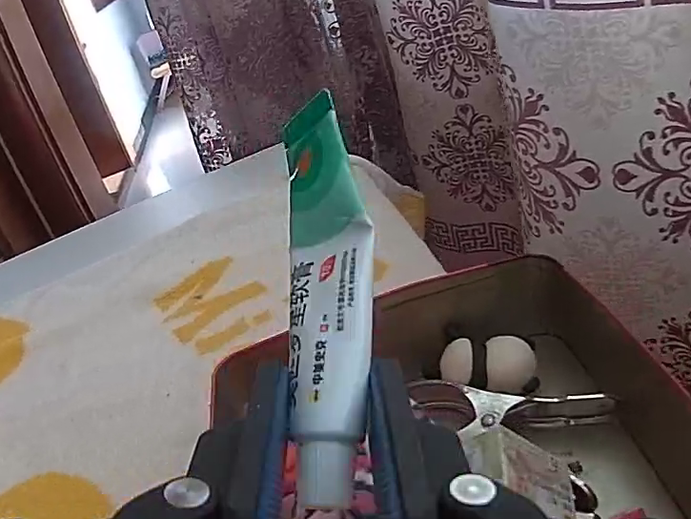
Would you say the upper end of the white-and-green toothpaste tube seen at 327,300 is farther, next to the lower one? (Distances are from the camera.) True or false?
True
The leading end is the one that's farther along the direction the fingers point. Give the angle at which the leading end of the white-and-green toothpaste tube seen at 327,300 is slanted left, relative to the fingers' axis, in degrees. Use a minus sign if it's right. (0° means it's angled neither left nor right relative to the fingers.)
2
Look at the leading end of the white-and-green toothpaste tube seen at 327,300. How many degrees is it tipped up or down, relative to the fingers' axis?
Up by 36 deg
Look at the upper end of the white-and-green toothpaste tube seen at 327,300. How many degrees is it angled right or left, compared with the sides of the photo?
Left by 2 deg
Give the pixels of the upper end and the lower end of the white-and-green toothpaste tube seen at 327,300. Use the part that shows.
319,91 and 334,509
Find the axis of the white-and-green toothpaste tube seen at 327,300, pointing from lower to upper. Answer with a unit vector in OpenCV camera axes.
(-0.05, -0.81, 0.59)
